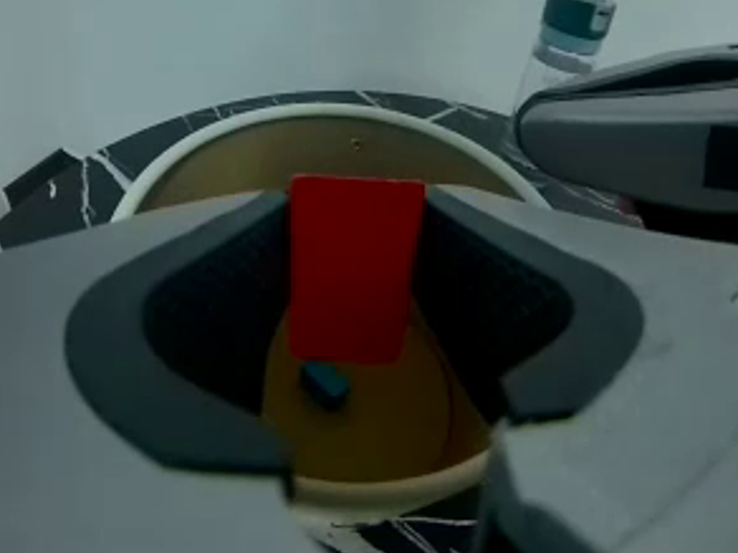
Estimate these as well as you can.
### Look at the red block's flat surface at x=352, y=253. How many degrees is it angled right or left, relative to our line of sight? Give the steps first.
Normal (right, down, forward): x=0.00, y=0.55, z=-0.83
Result: left by 3 deg

